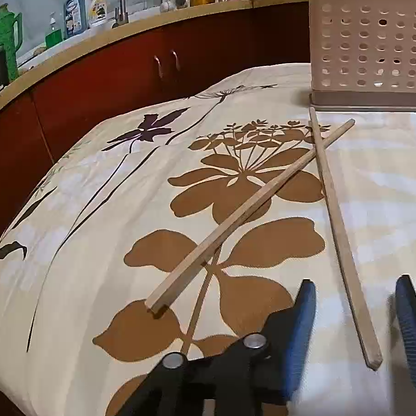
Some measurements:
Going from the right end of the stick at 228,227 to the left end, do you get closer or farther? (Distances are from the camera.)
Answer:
closer
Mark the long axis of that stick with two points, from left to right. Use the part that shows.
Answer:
150,310 and 315,149
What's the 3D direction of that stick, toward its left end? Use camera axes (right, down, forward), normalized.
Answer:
[-0.71, 0.58, -0.40]
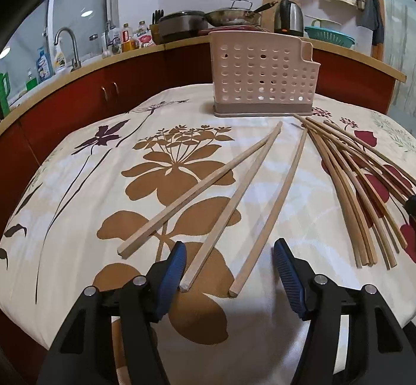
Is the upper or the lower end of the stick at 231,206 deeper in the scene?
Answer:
upper
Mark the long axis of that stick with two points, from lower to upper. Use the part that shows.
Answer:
180,290 and 281,122
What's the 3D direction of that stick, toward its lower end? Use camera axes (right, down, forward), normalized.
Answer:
[-0.50, 0.65, -0.57]
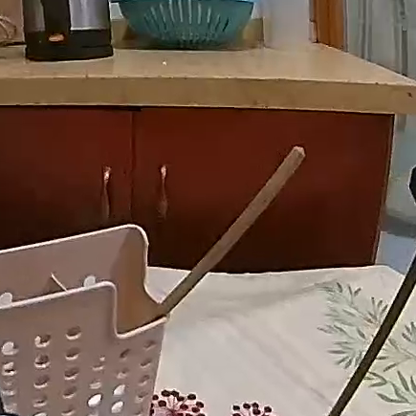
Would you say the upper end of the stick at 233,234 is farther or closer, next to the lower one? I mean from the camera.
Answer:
closer
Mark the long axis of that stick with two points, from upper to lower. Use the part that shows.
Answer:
303,149 and 157,315
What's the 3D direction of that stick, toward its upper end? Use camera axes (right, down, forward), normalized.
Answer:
[0.64, -0.72, -0.27]
